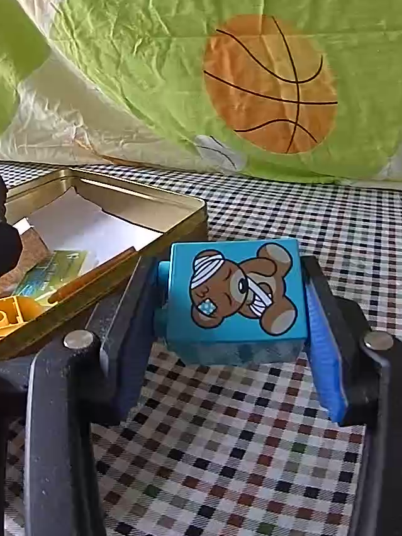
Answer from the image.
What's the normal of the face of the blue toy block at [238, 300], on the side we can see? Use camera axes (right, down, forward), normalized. [-0.14, -0.43, -0.89]
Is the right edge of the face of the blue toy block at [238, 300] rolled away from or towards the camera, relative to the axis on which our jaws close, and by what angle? 5 degrees towards
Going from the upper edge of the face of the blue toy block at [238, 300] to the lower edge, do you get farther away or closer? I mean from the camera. closer
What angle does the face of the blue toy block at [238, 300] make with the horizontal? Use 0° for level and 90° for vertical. 30 degrees
